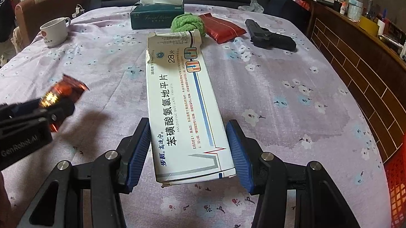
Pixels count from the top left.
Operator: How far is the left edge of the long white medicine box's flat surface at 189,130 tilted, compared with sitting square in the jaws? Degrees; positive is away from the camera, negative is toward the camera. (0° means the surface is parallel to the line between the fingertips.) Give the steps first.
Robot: Normal (right, down, forward): [0.08, -0.40, -0.91]
Line between the fingertips: [1.00, -0.01, 0.09]
Result: 0
